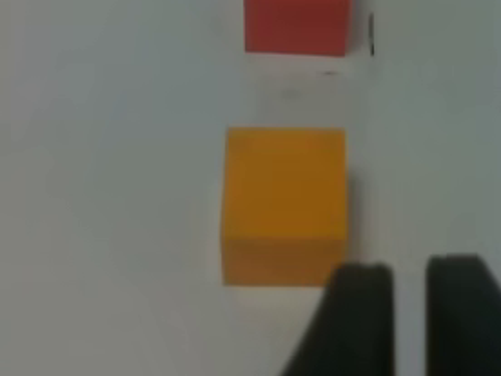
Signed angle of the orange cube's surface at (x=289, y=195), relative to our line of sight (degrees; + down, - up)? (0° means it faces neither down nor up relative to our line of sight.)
-28
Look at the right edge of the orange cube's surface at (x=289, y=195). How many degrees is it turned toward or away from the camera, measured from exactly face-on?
away by 2 deg
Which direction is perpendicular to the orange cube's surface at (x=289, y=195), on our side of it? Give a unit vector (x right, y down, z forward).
(0.00, -0.48, -0.88)
